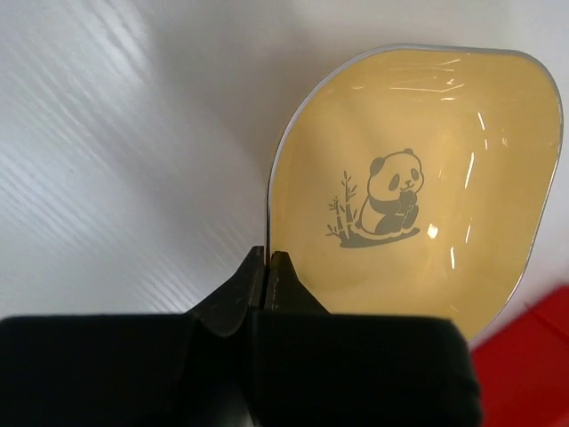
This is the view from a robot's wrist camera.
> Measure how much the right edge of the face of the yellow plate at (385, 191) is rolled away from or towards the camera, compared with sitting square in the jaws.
14 degrees away from the camera.
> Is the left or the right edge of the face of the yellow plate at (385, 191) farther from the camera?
The right edge.
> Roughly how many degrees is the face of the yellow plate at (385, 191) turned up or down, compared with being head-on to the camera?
13 degrees down.
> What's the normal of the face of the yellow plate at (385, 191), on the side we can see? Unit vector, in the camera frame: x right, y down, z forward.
(0.23, 0.25, -0.94)
